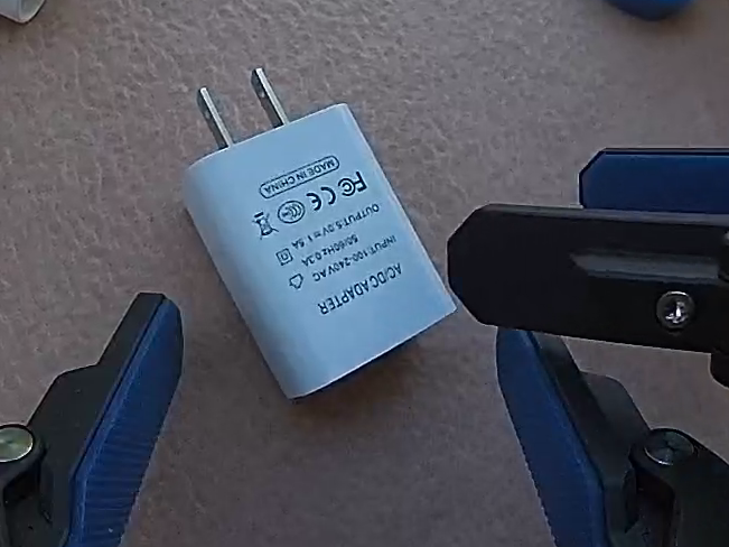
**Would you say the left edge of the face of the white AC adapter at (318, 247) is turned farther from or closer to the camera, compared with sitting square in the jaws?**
closer

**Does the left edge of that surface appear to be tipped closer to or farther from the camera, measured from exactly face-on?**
closer

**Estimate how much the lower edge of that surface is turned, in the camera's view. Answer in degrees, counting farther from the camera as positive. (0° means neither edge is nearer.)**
-11

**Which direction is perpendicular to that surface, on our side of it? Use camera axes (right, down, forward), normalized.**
(0.31, -0.14, -0.94)

